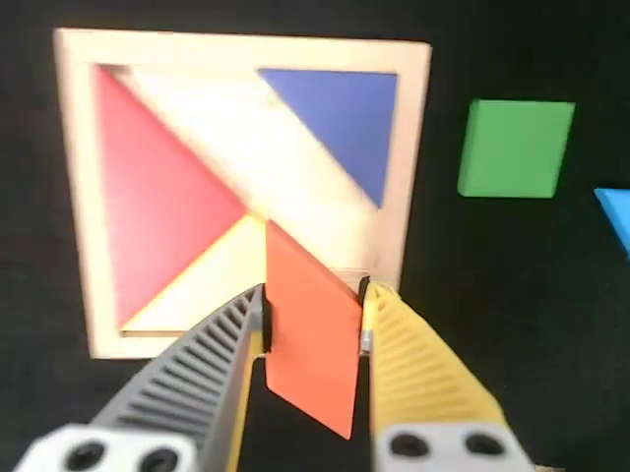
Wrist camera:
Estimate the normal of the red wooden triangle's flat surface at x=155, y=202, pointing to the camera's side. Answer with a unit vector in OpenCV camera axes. x=0.07, y=0.33, z=-0.94
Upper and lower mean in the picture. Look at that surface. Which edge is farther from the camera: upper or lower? The lower edge.
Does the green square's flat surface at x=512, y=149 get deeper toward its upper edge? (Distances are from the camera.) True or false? False.
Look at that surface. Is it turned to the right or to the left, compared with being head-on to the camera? To the right.
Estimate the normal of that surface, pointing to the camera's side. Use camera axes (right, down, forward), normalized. x=0.08, y=0.33, z=-0.94
